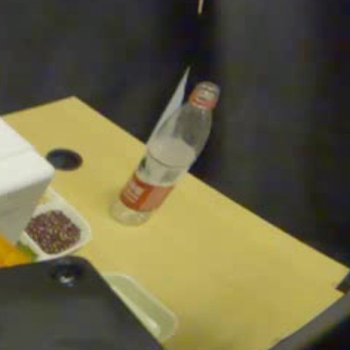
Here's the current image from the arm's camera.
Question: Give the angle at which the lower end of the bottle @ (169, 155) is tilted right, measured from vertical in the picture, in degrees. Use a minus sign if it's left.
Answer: -32

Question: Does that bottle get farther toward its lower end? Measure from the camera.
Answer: Yes

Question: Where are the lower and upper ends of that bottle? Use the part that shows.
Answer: (121, 223) and (209, 82)

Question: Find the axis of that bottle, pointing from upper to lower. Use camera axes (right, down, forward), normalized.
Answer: [-0.42, 0.74, 0.53]

